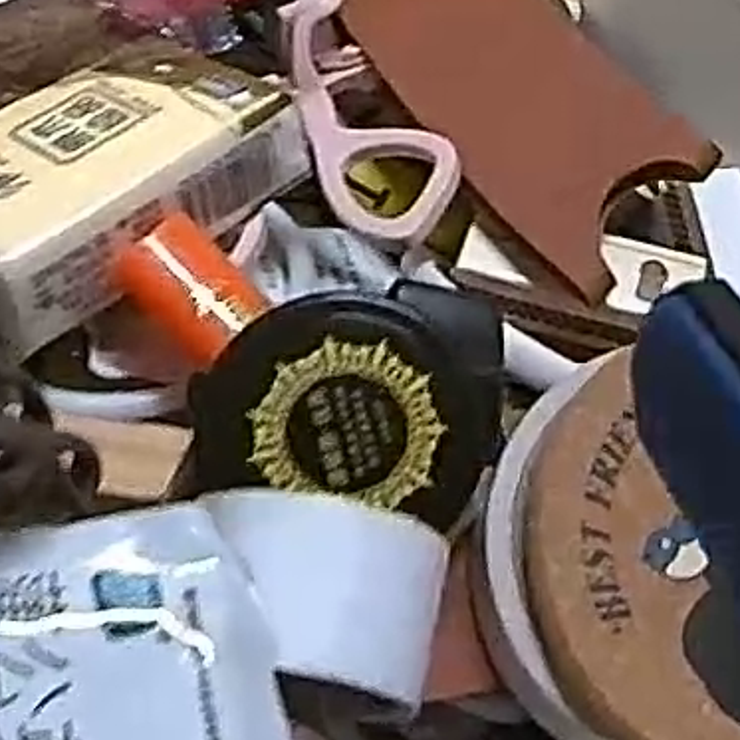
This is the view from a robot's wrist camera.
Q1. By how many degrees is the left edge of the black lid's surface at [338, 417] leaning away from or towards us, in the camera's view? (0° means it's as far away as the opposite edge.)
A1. Towards us by 3°.

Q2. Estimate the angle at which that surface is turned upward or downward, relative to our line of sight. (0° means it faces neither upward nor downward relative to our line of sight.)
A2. Upward by 2°.

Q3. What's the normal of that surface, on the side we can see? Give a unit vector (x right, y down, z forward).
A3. (0.09, -0.08, -0.99)

